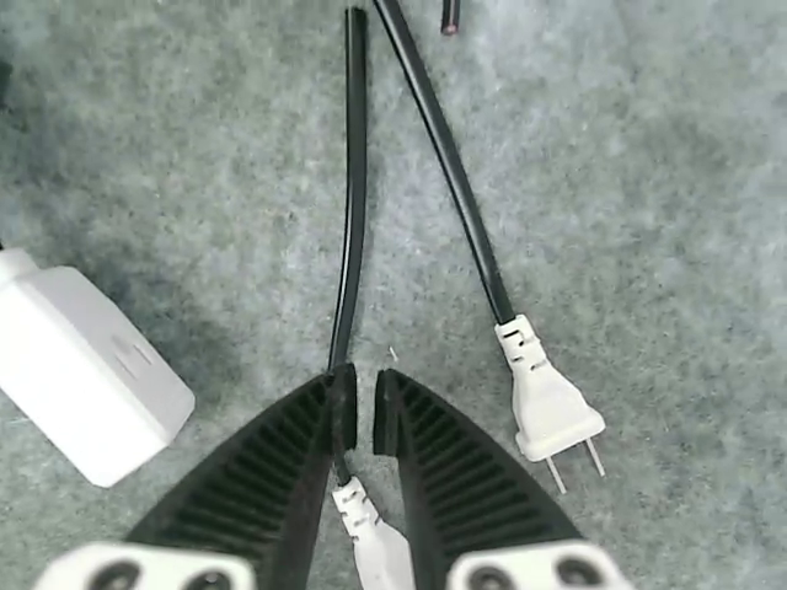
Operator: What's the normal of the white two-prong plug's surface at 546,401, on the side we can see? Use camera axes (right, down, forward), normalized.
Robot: (0.02, -0.04, -1.00)
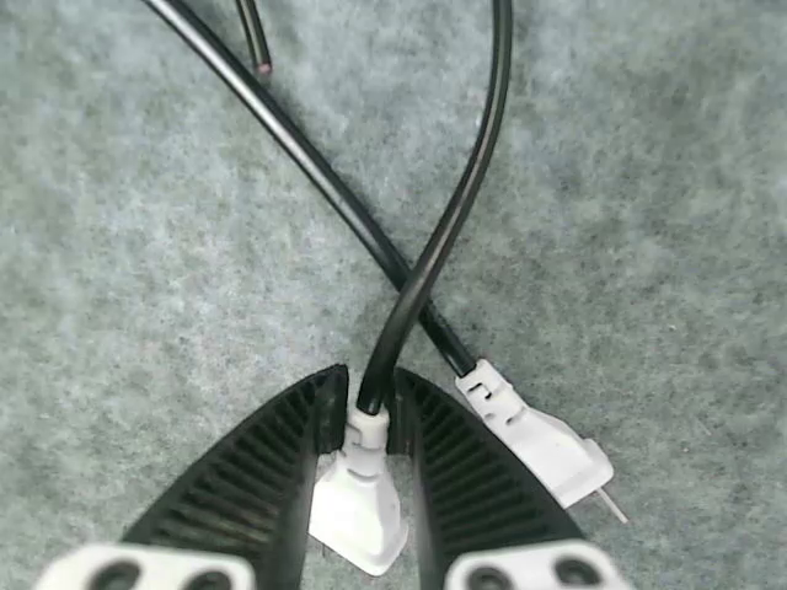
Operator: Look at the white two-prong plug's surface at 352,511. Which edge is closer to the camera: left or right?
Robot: right
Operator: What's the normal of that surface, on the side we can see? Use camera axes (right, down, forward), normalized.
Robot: (-0.14, 0.24, -0.96)
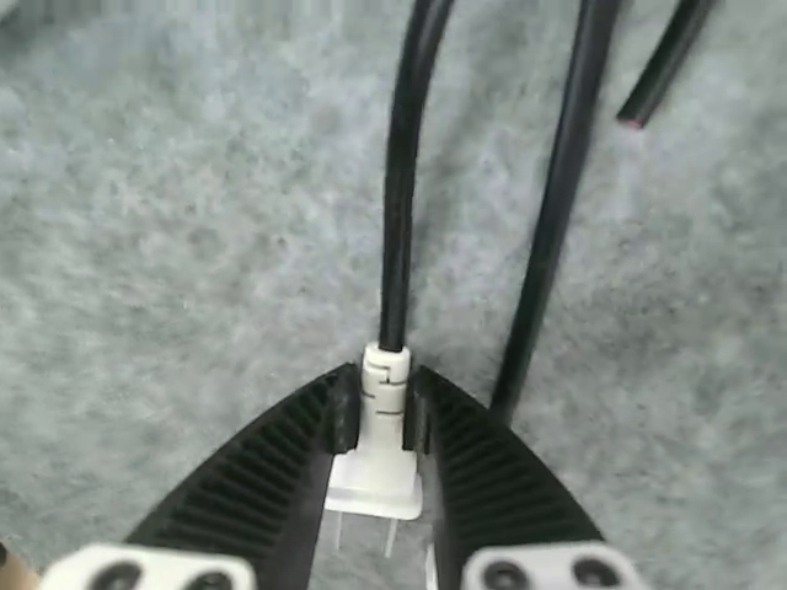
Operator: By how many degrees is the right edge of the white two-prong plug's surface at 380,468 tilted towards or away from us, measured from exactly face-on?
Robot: 5° towards
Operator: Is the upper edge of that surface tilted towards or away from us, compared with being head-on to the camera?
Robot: towards
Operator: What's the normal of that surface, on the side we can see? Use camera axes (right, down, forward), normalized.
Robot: (-0.05, 0.37, -0.93)
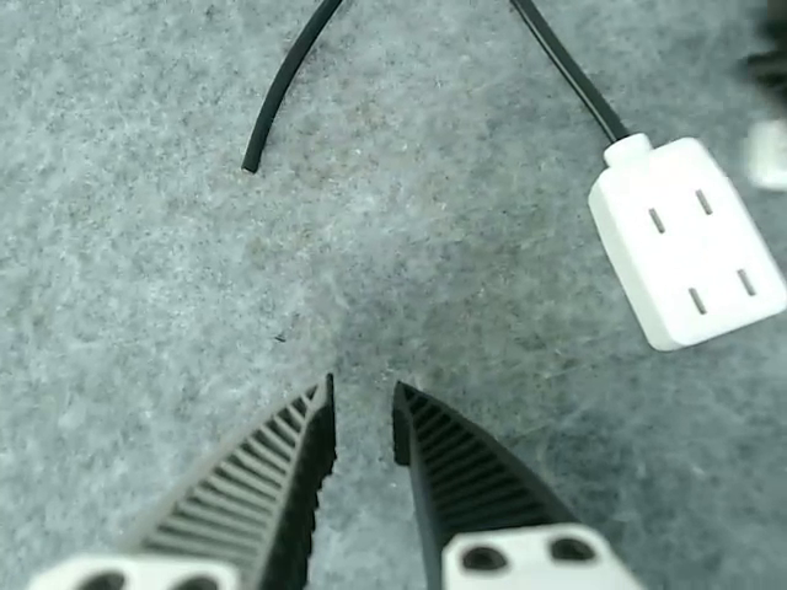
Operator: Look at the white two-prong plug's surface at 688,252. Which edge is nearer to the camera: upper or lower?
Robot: lower
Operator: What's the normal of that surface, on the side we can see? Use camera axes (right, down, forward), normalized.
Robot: (-0.22, -0.14, -0.96)
